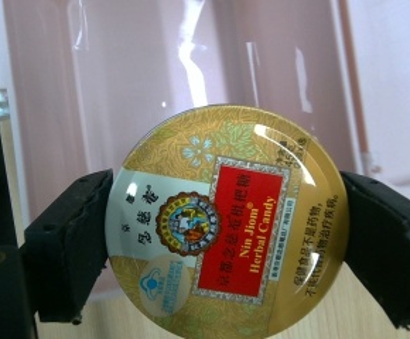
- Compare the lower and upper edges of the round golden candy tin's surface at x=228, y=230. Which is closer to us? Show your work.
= Normal (right, down, forward): (0.03, 0.10, -0.99)
Result: Upper.
